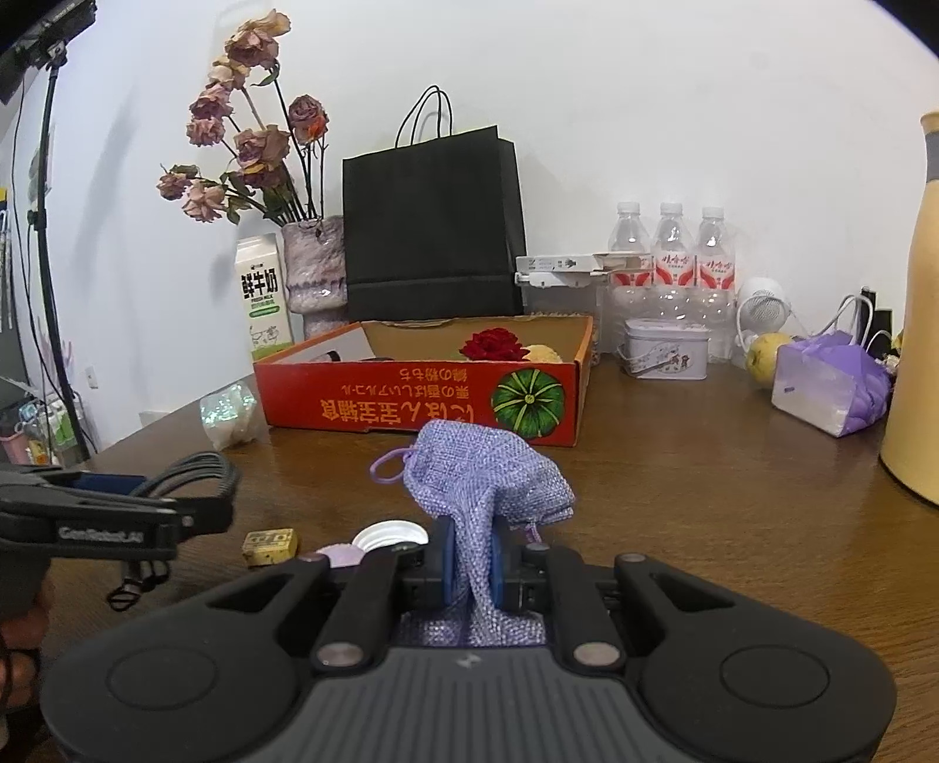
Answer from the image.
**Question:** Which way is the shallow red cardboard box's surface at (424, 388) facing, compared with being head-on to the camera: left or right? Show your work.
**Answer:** Normal (right, down, forward): (-0.30, 0.34, -0.89)
Result: Left.

